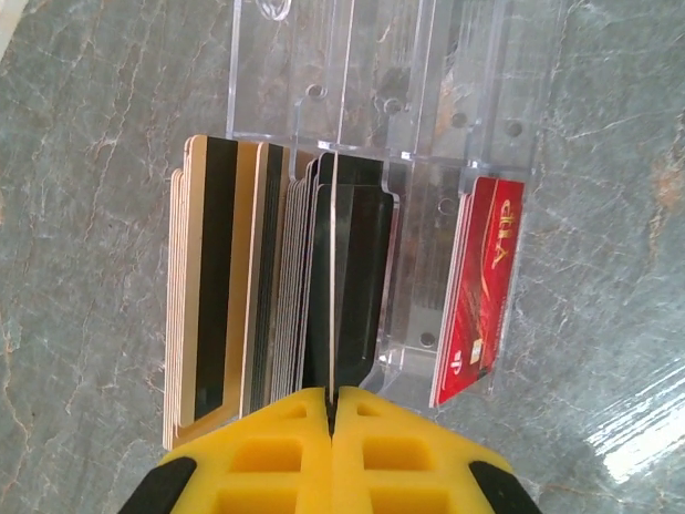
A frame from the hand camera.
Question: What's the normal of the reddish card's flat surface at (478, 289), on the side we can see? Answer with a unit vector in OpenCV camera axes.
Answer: [0.75, 0.20, -0.63]

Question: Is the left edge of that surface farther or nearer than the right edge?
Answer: Nearer.

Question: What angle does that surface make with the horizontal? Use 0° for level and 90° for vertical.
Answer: 65 degrees.

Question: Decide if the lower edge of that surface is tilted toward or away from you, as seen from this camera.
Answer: Away from me.

